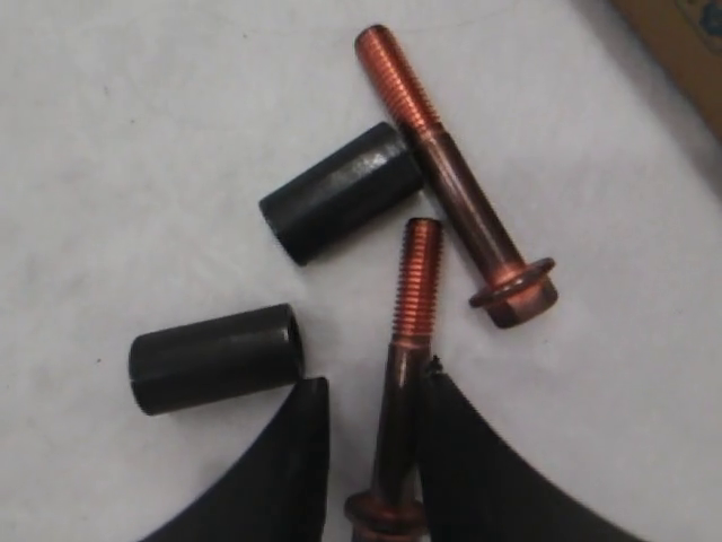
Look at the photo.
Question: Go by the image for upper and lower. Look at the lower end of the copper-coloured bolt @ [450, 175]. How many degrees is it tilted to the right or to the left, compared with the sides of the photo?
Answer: Right by 30°.

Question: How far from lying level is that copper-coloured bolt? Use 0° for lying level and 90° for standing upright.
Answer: 5°.

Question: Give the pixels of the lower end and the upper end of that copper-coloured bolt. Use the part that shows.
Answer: [531, 318] and [367, 28]

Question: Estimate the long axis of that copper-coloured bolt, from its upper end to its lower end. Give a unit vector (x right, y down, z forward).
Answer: (0.48, 0.88, -0.06)

